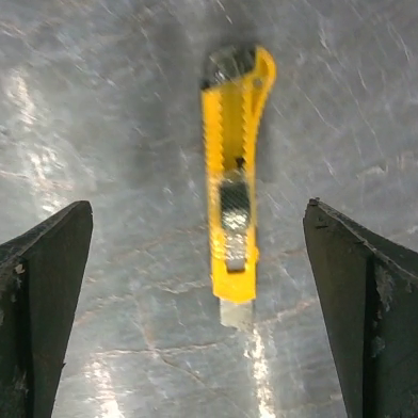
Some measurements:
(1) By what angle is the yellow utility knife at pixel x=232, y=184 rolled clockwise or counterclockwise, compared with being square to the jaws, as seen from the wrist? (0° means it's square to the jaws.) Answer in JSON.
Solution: {"direction": "CCW", "degrees": 2}
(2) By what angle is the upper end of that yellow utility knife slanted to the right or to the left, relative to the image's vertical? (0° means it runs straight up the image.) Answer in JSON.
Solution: {"direction": "left", "degrees": 1}
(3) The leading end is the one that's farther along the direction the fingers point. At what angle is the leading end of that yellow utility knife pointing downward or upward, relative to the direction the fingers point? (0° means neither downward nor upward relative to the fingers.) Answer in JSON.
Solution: {"direction": "up", "degrees": 56}
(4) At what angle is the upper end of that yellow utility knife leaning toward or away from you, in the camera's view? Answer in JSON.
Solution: {"direction": "toward", "degrees": 22}
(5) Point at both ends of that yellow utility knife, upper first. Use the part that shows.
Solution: x=231, y=45 and x=234, y=327
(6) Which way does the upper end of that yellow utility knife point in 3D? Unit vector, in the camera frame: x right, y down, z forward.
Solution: [-0.03, -0.92, -0.39]
